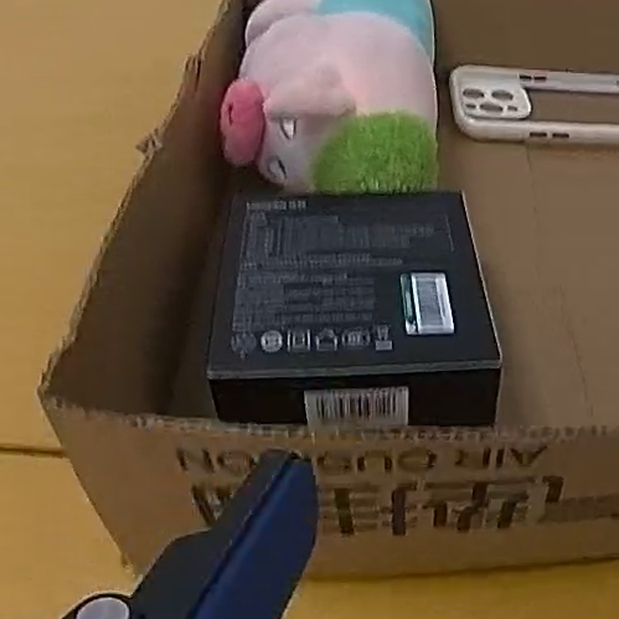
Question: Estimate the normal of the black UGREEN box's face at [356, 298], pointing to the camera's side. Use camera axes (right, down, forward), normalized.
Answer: x=-0.06, y=-0.70, z=-0.71

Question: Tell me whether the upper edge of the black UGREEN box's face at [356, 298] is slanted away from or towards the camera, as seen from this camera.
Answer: Away

